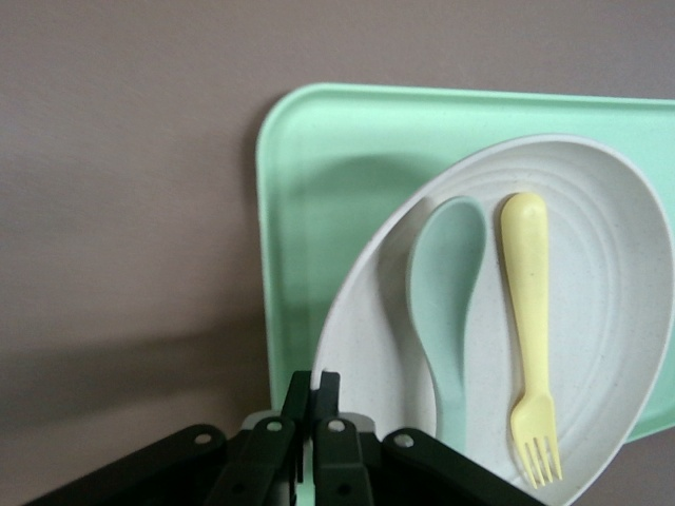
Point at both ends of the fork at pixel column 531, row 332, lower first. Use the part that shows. column 541, row 488 and column 522, row 193
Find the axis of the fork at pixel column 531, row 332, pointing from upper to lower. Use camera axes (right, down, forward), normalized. (0.19, 0.95, 0.25)
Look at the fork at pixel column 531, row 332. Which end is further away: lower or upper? Lower
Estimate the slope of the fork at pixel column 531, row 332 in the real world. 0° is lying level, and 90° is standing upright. 1 degree
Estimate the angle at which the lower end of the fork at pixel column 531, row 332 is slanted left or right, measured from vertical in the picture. 4 degrees right
